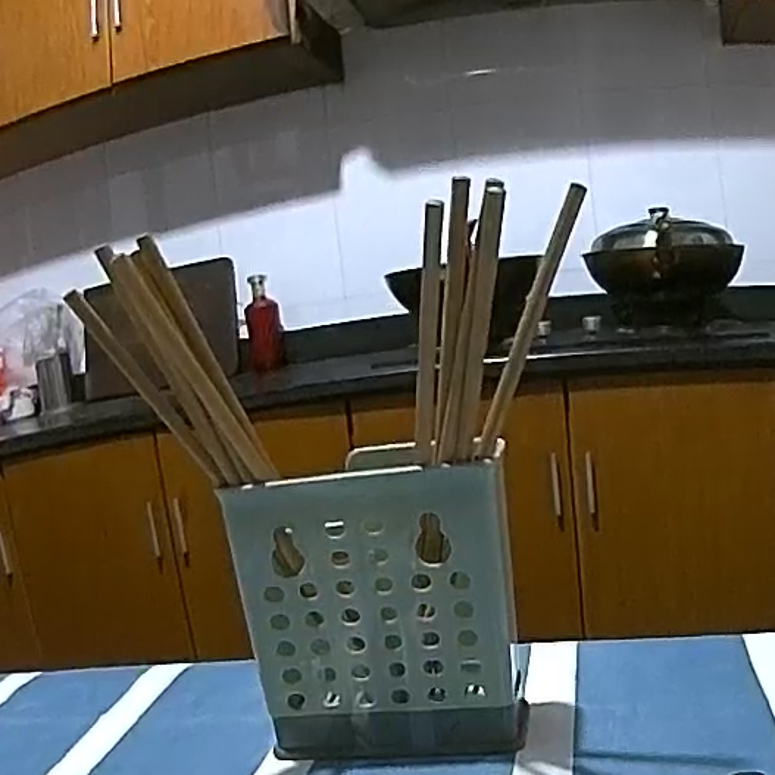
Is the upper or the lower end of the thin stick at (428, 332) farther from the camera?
The lower end.
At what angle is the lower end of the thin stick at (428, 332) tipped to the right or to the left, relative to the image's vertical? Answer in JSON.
{"direction": "left", "degrees": 3}
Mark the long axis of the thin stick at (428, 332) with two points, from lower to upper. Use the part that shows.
(422, 463) and (436, 202)
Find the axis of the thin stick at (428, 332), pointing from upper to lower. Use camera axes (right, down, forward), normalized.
x=-0.01, y=0.88, z=0.47
